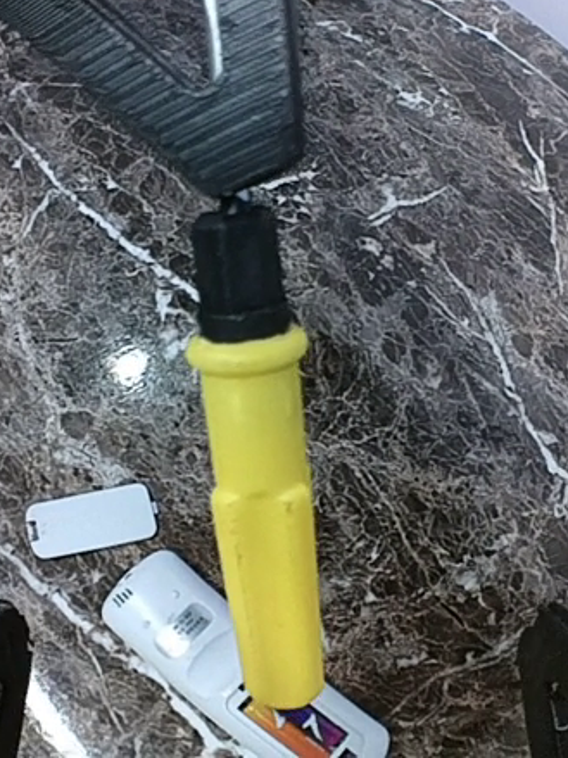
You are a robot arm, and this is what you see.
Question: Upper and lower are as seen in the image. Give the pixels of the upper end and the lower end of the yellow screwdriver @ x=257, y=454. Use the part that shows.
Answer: x=233, y=199 and x=286, y=709

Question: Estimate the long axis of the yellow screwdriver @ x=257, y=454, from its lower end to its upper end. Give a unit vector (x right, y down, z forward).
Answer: [-0.08, -0.95, -0.29]

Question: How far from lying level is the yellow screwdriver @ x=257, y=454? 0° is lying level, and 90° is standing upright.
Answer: 40°

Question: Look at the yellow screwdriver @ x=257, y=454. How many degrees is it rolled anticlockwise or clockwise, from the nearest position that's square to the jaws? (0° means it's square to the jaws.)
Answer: 4° anticlockwise

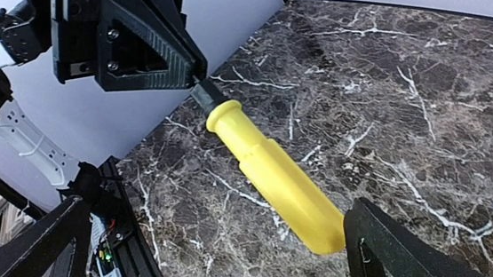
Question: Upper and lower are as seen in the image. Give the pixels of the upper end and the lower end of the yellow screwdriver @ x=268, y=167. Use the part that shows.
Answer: x=197, y=84 and x=341, y=249

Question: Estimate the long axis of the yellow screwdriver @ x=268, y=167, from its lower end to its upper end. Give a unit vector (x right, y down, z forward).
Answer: [-0.62, -0.72, 0.32]

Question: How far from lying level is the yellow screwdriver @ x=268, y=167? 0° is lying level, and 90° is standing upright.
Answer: 30°

